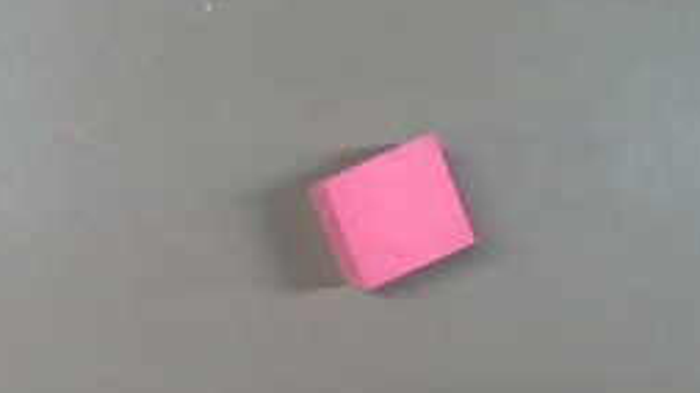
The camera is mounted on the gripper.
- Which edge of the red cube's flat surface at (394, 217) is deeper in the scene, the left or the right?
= the right edge
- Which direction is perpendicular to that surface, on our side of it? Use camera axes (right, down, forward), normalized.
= x=0.15, y=-0.04, z=-0.99
